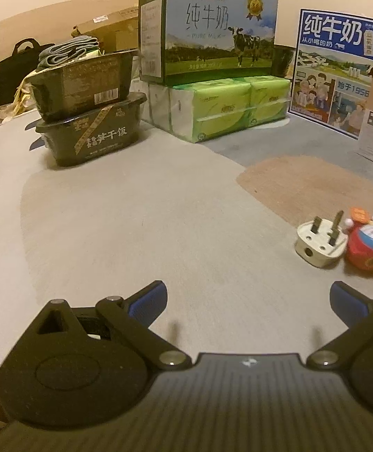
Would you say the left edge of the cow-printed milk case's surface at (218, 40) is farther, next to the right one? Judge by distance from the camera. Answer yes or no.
No.
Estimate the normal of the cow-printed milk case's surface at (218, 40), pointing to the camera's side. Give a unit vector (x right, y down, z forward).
(0.55, 0.52, -0.66)
